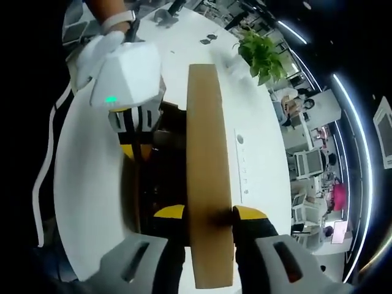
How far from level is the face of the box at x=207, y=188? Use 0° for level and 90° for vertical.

34°

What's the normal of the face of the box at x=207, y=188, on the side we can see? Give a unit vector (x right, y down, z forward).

(-0.05, -0.34, -0.94)

